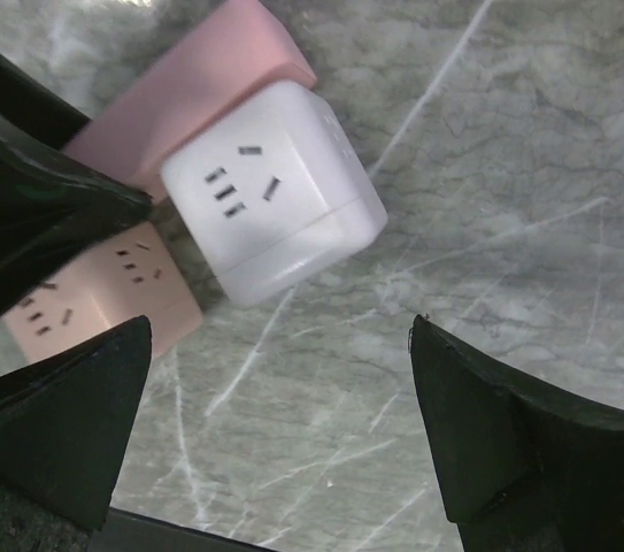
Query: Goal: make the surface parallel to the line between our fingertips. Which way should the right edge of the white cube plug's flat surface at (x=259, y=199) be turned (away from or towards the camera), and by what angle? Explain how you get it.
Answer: Normal (right, down, forward): x=-0.24, y=0.21, z=-0.95
Line between the fingertips: x=1.00, y=0.00, z=0.03
Result: Turn it away from the camera by 15 deg.
